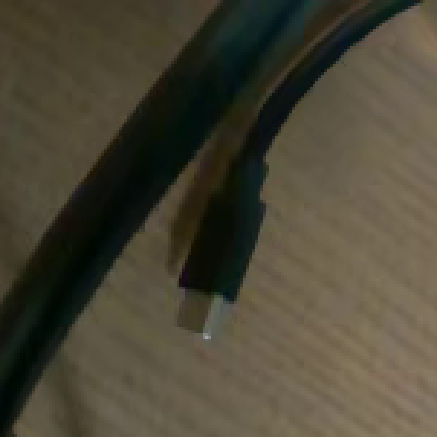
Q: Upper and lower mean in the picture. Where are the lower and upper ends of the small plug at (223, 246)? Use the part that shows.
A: (194, 335) and (252, 157)
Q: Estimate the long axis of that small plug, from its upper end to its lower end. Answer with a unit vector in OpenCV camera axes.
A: x=-0.30, y=0.95, z=0.05
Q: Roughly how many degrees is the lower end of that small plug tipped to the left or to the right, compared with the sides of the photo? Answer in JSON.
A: {"direction": "left", "degrees": 18}
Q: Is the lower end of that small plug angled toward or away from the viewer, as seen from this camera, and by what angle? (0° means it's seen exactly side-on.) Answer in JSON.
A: {"direction": "away", "degrees": 4}
